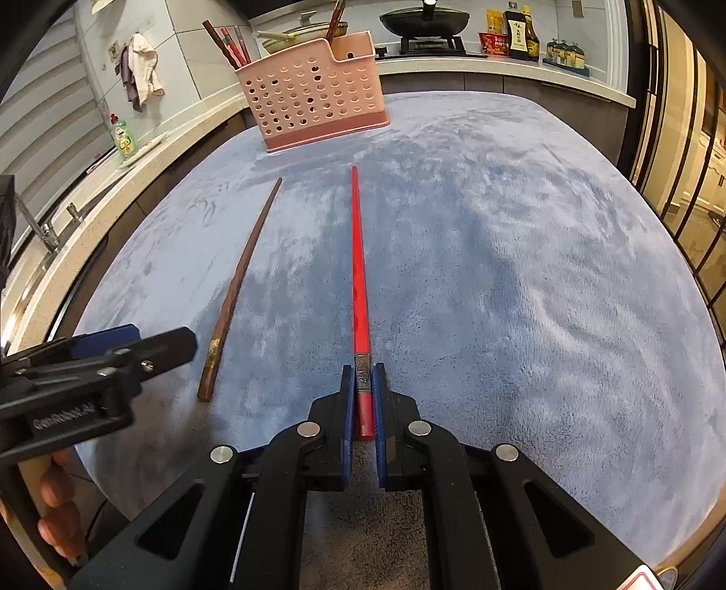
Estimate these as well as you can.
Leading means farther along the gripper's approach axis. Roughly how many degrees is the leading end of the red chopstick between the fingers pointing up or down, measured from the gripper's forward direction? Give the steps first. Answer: Ends: upper (x=353, y=165); lower (x=367, y=441)
Axis, lower to upper (right, down, forward): (-0.04, -0.76, 0.65)
Fingers: (0.00, -0.22, 0.98)
Result: 36 deg up.
